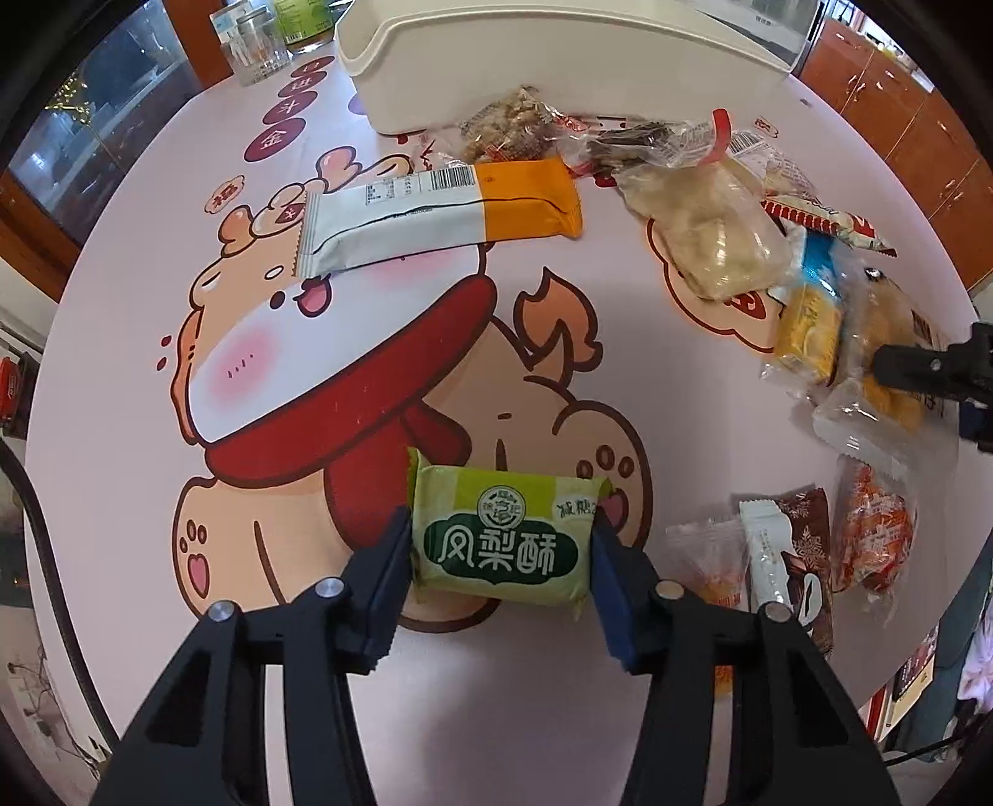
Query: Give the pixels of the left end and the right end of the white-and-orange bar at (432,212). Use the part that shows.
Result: (288,247) and (580,198)
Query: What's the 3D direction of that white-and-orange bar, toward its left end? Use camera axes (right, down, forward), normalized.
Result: [-0.99, 0.16, -0.06]
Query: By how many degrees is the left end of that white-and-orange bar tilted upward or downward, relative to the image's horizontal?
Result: down by 10 deg
